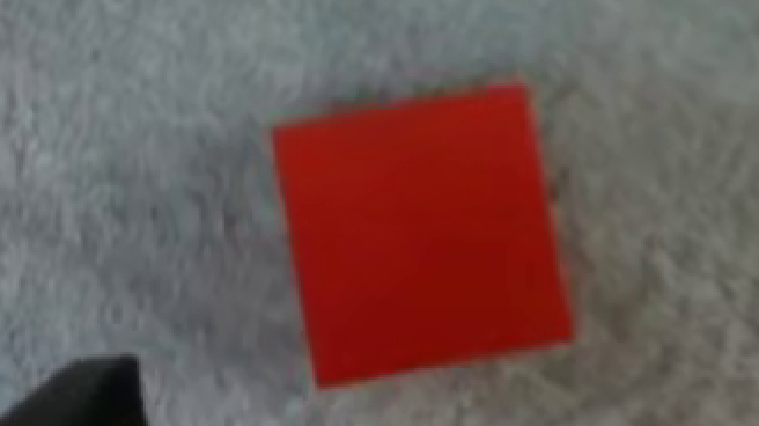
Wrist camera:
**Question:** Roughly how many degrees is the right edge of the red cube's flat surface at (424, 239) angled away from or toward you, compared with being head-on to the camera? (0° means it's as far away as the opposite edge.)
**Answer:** 0°

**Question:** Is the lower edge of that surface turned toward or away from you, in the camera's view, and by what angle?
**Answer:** 3° away from me

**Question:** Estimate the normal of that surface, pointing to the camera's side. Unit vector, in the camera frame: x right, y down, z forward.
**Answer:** [-0.04, 0.03, -1.00]

